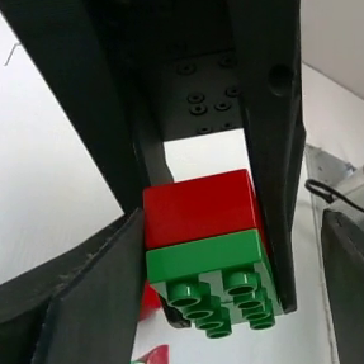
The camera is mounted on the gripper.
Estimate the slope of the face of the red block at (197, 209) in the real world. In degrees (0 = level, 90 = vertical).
47 deg.
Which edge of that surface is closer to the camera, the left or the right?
The right edge.
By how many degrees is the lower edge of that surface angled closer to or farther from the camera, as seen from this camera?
Closer to the camera by 24 deg.
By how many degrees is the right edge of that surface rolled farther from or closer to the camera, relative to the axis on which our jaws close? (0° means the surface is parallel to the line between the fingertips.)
Closer to the camera by 7 deg.
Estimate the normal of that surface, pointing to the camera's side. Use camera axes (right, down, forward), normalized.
[-0.26, -0.44, -0.86]
